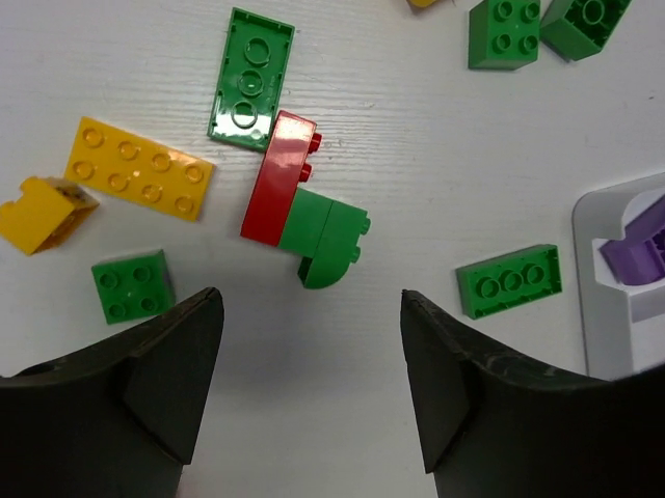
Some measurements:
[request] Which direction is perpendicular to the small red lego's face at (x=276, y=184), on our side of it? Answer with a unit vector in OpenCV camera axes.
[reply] [0.15, 0.15, -0.98]
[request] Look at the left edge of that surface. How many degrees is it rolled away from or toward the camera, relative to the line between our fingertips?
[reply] 8° toward
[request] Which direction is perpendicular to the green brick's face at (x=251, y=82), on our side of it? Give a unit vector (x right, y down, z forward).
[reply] [0.22, 0.18, -0.96]
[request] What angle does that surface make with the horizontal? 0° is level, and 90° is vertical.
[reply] 2°
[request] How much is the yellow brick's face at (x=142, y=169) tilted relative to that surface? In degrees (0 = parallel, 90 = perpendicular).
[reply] 2°
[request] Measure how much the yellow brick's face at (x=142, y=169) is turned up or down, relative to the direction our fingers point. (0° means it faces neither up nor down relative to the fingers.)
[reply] 40° up
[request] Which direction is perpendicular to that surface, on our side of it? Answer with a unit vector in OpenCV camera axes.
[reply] [0.20, 0.17, -0.96]
